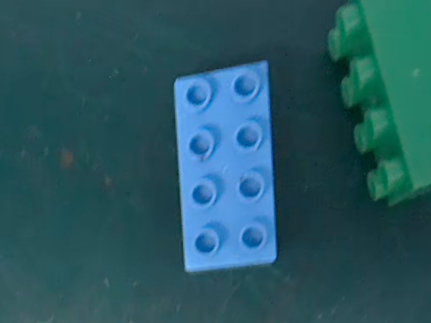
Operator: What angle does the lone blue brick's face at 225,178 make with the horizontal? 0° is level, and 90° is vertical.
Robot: 1°.
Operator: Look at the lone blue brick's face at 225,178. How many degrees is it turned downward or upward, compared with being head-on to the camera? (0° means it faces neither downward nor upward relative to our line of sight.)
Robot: 13° up.
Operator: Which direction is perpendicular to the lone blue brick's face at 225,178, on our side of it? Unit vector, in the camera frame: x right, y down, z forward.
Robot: x=-0.01, y=-0.25, z=-0.97
